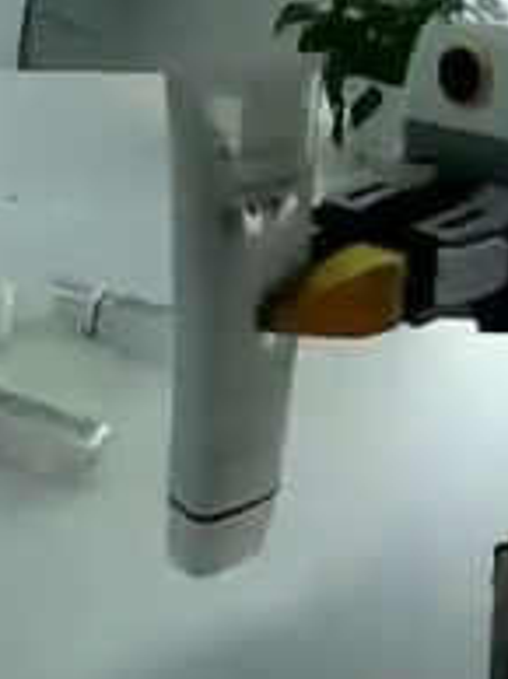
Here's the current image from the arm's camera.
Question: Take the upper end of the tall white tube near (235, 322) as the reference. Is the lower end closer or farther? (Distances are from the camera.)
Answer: farther

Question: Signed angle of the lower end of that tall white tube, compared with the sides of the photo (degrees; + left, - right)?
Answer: 3

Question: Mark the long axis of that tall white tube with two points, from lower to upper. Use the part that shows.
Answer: (216, 577) and (239, 66)

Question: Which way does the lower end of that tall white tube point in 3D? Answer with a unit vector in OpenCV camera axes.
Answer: x=-0.05, y=0.89, z=0.45

